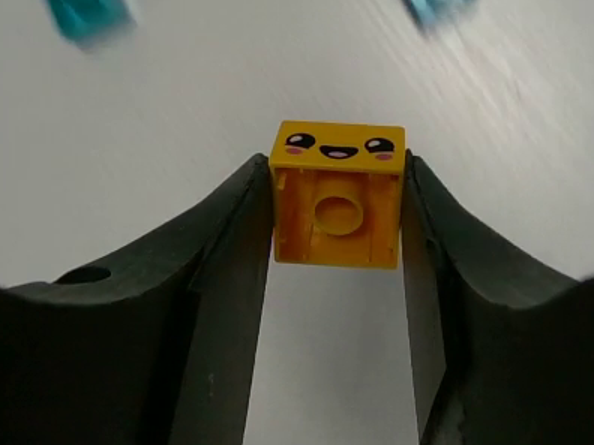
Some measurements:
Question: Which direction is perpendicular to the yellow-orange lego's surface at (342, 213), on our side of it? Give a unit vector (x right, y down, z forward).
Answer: [-0.18, 0.43, -0.88]

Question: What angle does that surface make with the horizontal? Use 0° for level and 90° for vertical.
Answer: 17°

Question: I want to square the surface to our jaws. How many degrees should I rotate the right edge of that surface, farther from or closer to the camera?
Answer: turn it farther from the camera by 4°

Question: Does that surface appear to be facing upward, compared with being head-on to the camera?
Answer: no

